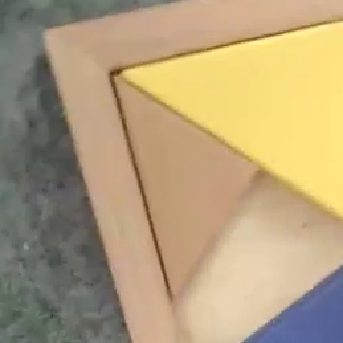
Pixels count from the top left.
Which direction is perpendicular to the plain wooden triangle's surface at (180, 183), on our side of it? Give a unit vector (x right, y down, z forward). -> (0.05, 0.00, -1.00)
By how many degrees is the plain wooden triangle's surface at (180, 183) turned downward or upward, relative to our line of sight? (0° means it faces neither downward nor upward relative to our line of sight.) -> 1° downward
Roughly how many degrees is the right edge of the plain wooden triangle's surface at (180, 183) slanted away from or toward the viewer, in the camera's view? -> 4° away from the viewer
